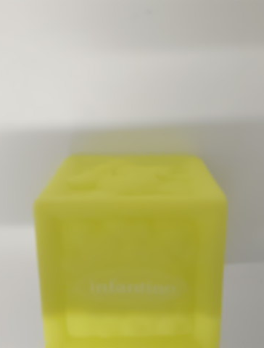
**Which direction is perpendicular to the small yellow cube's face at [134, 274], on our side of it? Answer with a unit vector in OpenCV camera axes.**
(-0.01, 0.27, -0.96)

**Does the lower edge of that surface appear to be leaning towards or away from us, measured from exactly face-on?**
Away.

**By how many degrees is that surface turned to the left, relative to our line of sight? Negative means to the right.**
0

